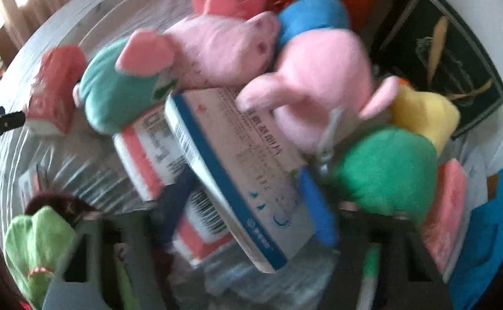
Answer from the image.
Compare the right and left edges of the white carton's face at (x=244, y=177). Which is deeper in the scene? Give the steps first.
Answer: Normal (right, down, forward): (0.43, -0.47, -0.77)
Result: Right
